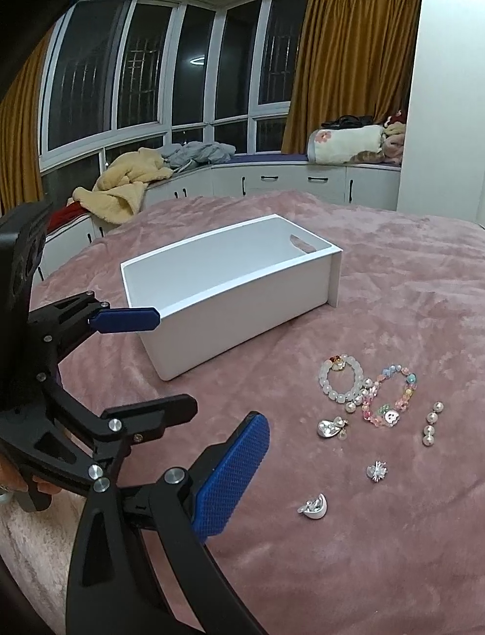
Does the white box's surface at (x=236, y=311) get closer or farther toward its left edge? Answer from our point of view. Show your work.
Normal (right, down, forward): (0.48, 0.57, -0.67)
Result: Closer
